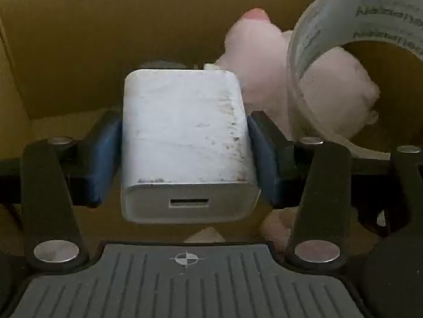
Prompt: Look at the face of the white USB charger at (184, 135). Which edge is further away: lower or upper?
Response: Upper

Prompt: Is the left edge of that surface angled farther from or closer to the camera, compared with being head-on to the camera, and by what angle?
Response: 1 degree closer

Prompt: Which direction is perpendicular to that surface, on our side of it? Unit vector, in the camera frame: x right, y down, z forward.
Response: x=0.05, y=-0.56, z=-0.83

